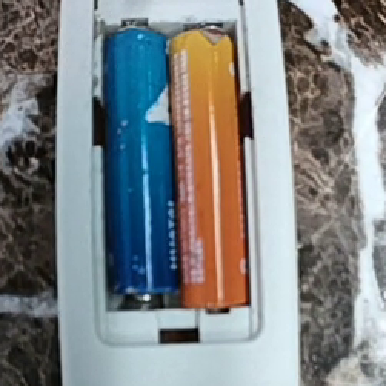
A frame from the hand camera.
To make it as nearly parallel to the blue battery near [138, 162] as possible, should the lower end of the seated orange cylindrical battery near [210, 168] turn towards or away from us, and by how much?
0 degrees
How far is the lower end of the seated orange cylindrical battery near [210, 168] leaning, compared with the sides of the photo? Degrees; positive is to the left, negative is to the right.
-4
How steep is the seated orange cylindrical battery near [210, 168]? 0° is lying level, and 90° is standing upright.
0 degrees
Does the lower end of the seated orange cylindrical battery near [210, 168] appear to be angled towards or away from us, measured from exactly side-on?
Towards us
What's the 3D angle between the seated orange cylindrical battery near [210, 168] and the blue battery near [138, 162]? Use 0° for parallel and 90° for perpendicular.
1 degree
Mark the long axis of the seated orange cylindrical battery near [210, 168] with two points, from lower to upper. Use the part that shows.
[219, 308] and [199, 28]
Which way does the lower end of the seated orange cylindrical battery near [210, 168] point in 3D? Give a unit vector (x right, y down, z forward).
(0.06, 0.98, -0.17)
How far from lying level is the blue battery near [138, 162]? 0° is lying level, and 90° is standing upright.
0 degrees
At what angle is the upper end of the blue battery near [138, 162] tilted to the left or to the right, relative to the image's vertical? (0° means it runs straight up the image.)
2 degrees to the left
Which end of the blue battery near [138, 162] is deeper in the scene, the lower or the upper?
The upper end
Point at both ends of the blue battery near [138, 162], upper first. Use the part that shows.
[134, 27] and [143, 296]
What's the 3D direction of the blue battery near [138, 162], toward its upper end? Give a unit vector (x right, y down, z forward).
(-0.05, -0.98, 0.17)
